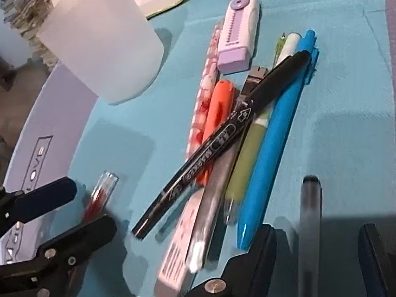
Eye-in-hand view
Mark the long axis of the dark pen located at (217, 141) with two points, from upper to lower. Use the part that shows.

(308, 52) and (135, 237)

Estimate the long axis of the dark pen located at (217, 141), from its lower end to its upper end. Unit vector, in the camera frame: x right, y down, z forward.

x=0.69, y=-0.73, z=0.00

